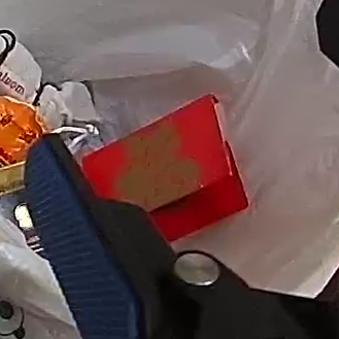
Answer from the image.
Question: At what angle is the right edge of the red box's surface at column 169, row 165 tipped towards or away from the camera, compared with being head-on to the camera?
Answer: 22° towards the camera.

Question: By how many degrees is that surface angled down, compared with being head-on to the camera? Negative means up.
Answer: -15

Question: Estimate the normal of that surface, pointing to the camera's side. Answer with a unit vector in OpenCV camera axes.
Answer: (-0.37, -0.24, -0.90)

